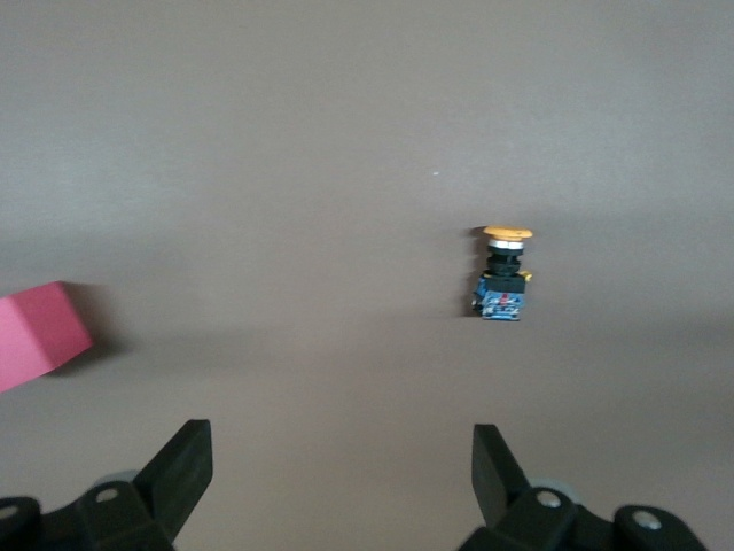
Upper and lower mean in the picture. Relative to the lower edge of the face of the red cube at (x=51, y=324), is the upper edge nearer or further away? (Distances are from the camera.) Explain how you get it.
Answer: Normal (right, down, forward): [0.92, -0.40, 0.07]
Result: further away
